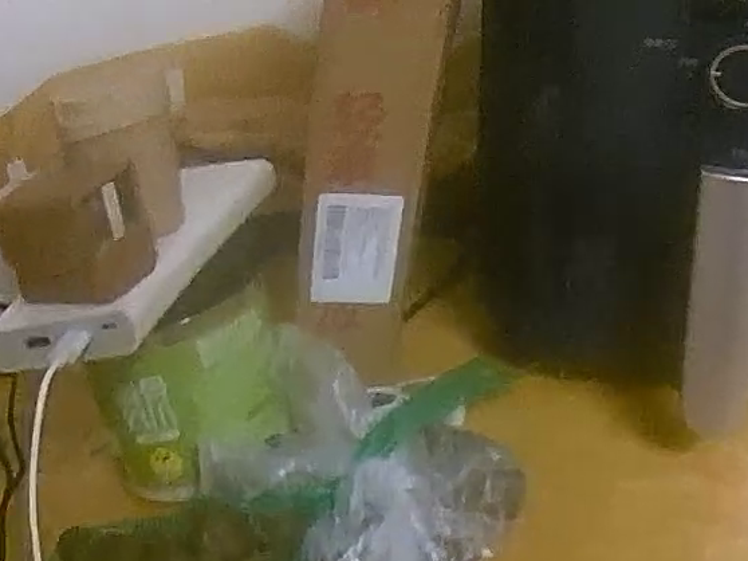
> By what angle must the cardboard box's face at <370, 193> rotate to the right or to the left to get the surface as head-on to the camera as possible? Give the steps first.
Normal (right, down, forward): (-0.03, 0.40, -0.92)
Result: turn it to the right by 2°
